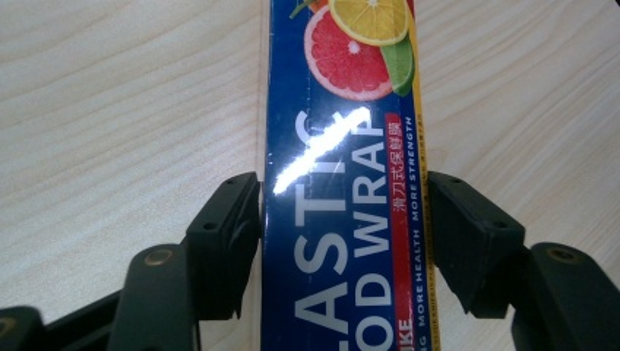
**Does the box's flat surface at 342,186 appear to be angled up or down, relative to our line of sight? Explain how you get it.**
Normal (right, down, forward): x=0.10, y=-0.25, z=-0.96
Result: up

